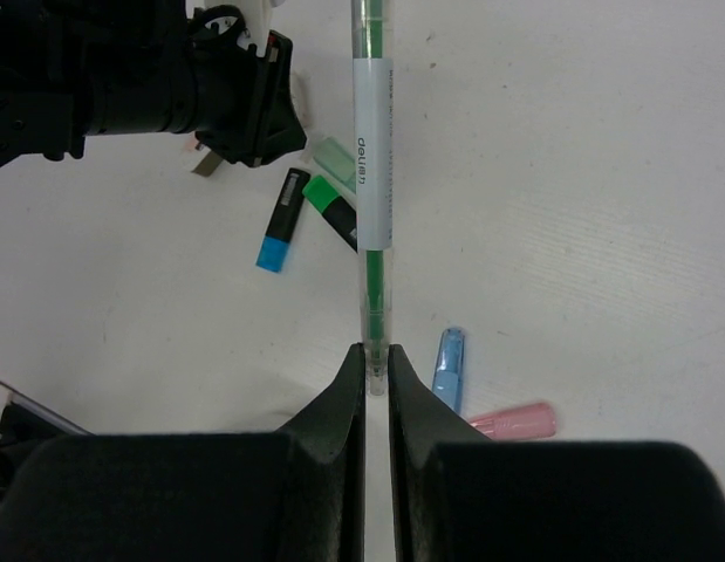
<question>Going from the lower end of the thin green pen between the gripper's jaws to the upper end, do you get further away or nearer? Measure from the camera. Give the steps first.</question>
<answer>Ends: upper column 371, row 0; lower column 378, row 394
Axis, lower to upper (right, down, forward): [-0.03, -0.92, -0.38]
Result: nearer</answer>
